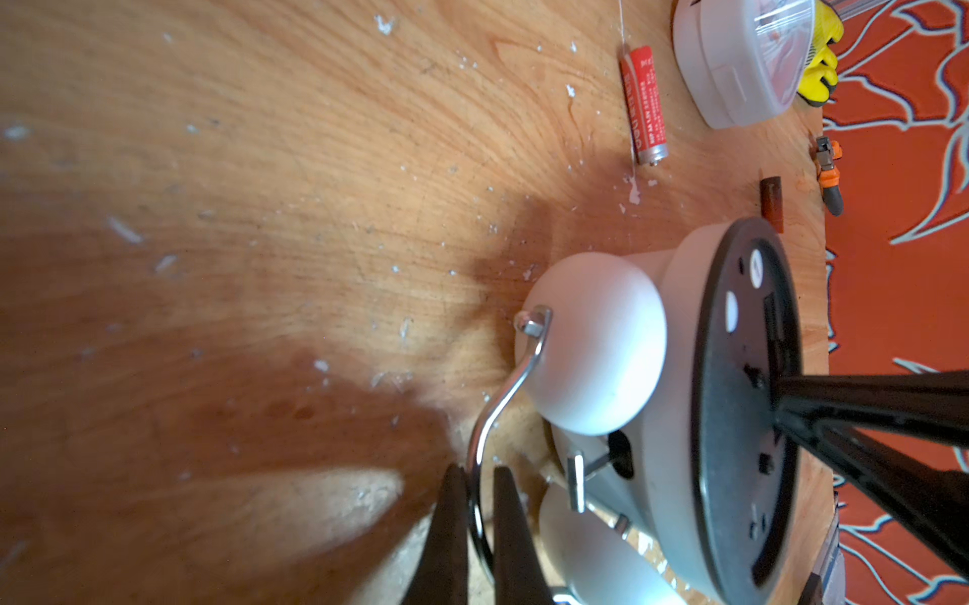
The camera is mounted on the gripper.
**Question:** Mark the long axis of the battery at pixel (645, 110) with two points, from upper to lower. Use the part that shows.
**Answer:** (635, 49) and (654, 165)

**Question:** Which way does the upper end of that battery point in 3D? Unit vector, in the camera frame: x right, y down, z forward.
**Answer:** [-0.27, -0.94, -0.21]

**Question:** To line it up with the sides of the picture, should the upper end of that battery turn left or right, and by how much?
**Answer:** Turn it 9 degrees right.

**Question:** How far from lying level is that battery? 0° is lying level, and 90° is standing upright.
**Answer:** 1 degree.

